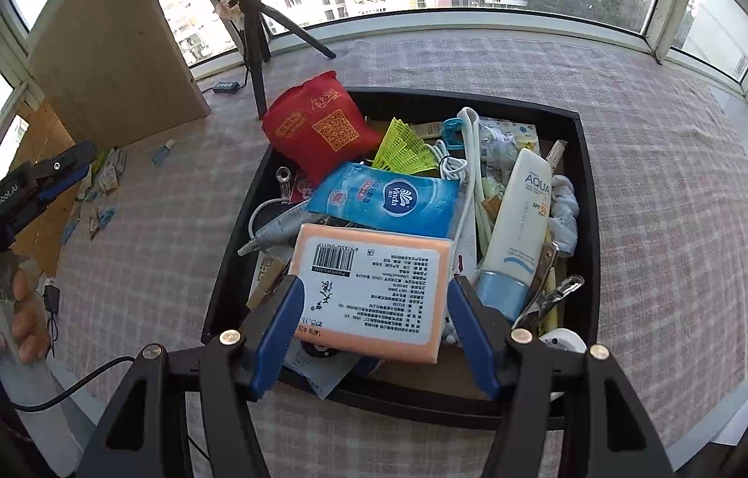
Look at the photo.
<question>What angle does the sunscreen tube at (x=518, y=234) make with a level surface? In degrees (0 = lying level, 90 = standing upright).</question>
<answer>5°</answer>
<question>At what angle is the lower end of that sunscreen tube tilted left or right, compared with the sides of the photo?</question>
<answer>13° left</answer>
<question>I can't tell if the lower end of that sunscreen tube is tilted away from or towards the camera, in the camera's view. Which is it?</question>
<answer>towards</answer>
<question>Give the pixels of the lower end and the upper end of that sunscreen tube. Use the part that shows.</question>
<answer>(x=494, y=317) and (x=533, y=149)</answer>
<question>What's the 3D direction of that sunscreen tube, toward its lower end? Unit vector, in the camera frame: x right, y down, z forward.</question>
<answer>x=-0.37, y=0.91, z=-0.17</answer>
